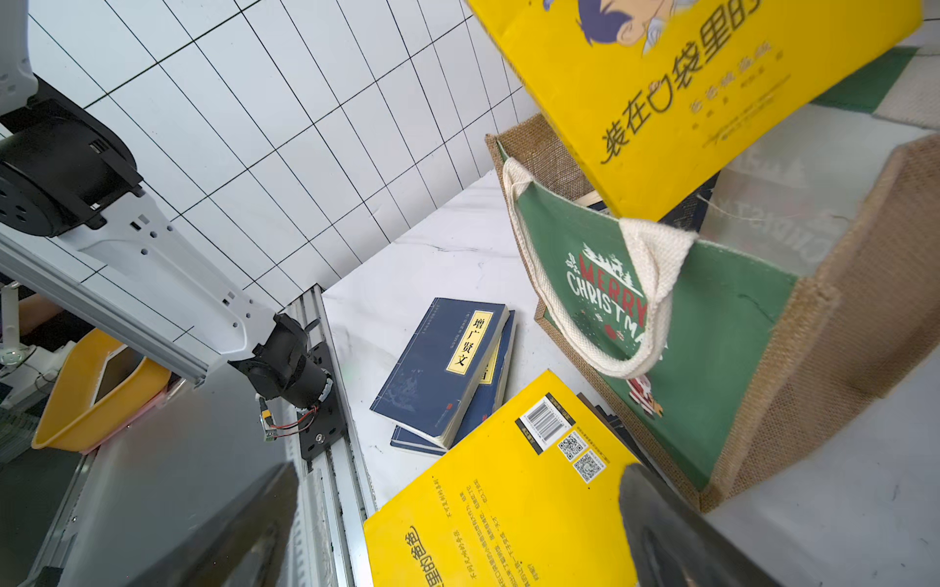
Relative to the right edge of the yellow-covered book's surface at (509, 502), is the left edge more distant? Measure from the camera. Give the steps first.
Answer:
Normal (right, down, forward): x=-0.40, y=-0.68, z=-0.62
Result: Yes
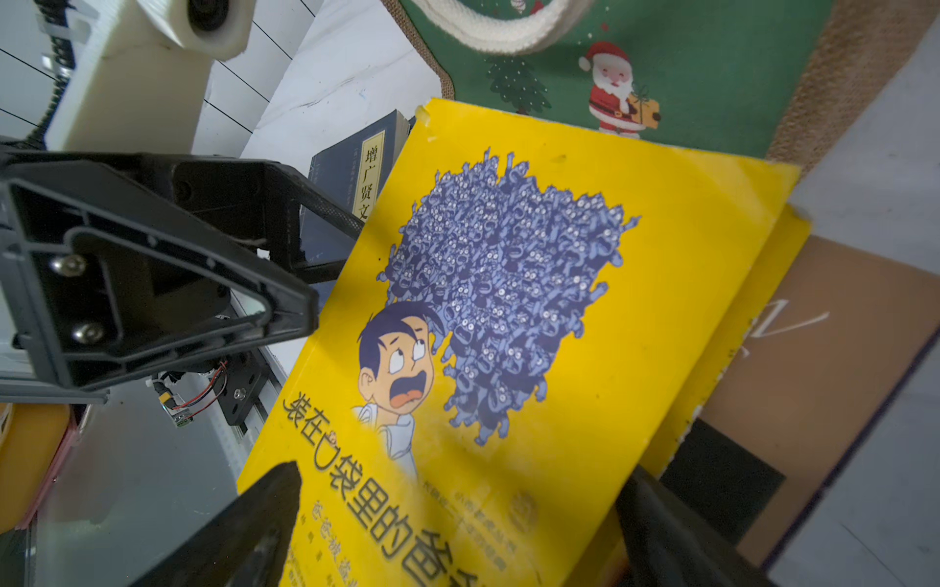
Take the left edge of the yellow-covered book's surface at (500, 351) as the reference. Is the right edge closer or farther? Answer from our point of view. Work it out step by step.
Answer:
Normal (right, down, forward): x=-0.48, y=-0.26, z=-0.84
Result: Closer
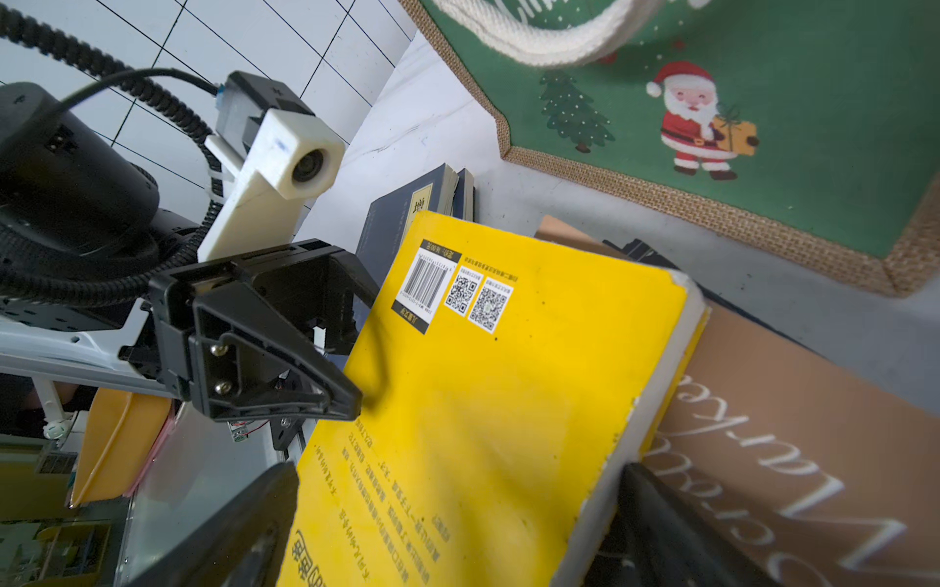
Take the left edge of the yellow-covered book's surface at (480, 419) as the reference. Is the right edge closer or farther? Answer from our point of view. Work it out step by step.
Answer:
Normal (right, down, forward): x=-0.62, y=-0.38, z=-0.68
Result: Closer
